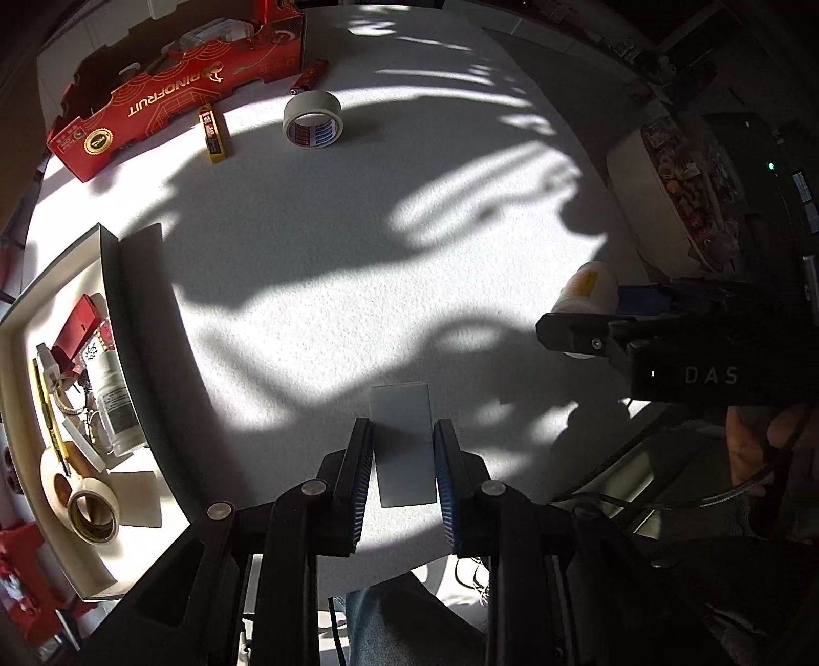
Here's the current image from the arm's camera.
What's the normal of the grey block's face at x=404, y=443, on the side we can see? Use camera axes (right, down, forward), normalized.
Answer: x=0.04, y=-0.13, z=-0.99
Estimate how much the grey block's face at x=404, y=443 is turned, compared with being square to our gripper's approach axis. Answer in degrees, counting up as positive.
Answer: 20
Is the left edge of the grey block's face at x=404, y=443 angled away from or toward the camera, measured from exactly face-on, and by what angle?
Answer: 1° toward the camera
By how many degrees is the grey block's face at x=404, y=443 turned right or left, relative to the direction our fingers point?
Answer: 0°
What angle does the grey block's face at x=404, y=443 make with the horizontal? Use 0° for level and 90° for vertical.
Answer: 13°
